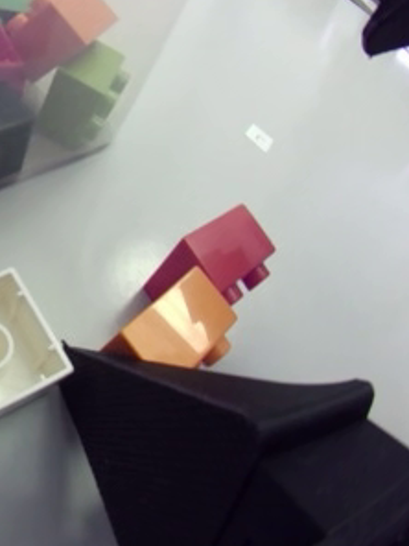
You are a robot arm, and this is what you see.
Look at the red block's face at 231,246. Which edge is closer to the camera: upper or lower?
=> The lower edge.
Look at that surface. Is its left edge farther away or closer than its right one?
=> Closer.
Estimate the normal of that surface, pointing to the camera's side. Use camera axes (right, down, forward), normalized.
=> [0.49, -0.44, -0.75]
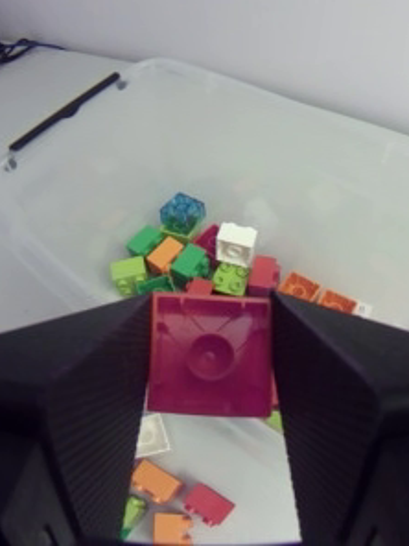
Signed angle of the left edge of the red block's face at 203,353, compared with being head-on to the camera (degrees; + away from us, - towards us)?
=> -1
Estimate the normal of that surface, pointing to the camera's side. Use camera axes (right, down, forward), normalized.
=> [0.01, 0.03, -1.00]
